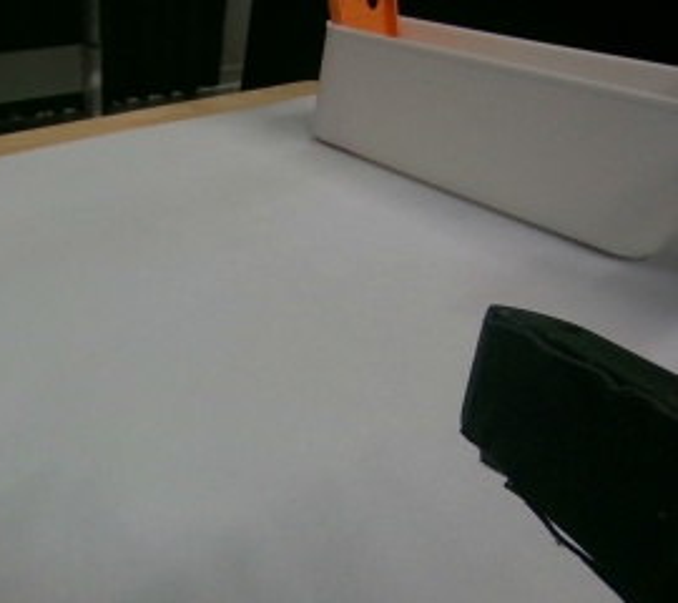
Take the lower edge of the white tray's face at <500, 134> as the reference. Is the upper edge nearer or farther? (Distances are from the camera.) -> nearer
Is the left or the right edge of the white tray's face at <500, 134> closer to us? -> right
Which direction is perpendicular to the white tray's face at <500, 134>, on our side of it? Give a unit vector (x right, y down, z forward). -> (-0.60, 0.37, -0.71)
